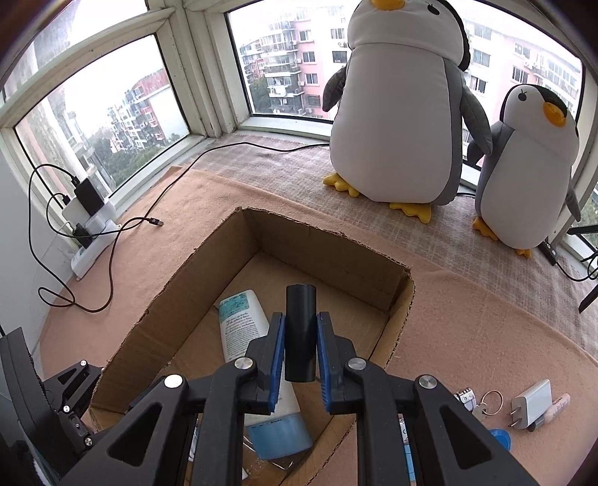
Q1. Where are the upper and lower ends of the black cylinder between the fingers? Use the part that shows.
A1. <302, 283> and <298, 382>

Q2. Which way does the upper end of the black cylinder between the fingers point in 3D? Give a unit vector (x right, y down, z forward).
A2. [0.04, -0.90, 0.44]

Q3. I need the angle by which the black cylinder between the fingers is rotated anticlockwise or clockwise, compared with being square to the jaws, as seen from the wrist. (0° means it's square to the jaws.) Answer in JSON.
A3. {"direction": "clockwise", "degrees": 2}

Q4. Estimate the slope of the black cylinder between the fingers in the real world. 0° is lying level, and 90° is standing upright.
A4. 13 degrees

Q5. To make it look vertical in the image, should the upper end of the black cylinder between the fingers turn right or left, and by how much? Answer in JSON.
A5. {"turn": "left", "degrees": 2}

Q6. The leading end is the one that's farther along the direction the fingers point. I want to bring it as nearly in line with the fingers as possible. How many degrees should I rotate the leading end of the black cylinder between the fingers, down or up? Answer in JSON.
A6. {"turn": "down", "degrees": 53}

